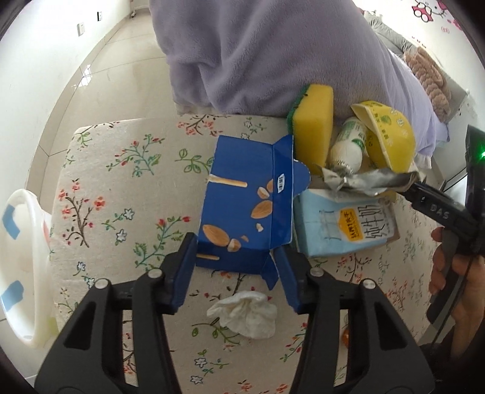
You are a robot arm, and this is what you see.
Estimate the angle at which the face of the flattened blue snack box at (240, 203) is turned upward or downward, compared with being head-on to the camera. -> 21° up
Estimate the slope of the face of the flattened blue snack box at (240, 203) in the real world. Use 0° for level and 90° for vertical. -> 6°
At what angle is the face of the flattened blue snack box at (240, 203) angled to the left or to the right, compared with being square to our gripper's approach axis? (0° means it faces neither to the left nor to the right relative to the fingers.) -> 6° right
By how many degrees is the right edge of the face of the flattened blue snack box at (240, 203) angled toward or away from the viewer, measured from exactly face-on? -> 8° away
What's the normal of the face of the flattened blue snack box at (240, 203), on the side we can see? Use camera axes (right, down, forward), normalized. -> x=0.14, y=-0.39, z=-0.91
